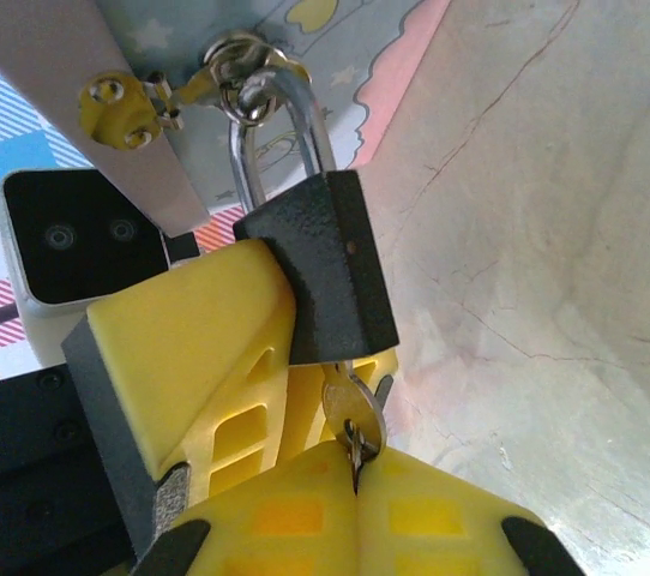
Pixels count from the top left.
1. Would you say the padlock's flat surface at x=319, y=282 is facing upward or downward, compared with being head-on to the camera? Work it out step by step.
Normal (right, down, forward): [-0.71, 0.18, -0.68]
Result: Downward
